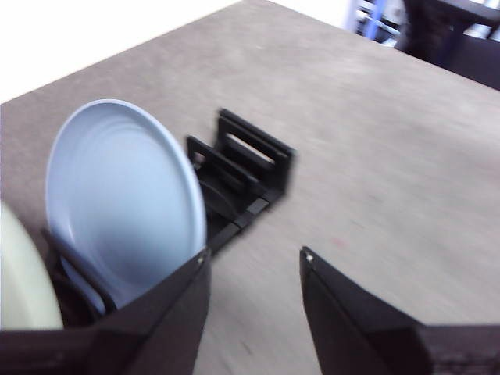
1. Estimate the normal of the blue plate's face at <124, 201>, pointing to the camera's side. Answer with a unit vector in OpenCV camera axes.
(-0.50, 0.05, -0.87)
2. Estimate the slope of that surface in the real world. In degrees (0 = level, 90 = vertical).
53°
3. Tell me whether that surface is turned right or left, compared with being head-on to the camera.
left
